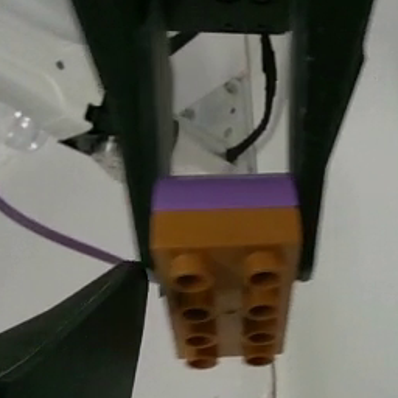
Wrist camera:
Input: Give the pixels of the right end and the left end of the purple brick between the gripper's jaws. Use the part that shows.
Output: column 296, row 190 and column 152, row 194
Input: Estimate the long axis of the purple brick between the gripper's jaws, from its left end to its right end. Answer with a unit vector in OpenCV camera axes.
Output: [1.00, -0.03, -0.06]
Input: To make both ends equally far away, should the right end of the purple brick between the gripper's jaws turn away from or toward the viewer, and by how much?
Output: Turn it 1 deg away from the viewer
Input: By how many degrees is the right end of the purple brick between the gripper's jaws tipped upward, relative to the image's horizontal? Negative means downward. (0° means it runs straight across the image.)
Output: 1
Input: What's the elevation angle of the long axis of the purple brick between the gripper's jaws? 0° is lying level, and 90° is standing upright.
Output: 42 deg
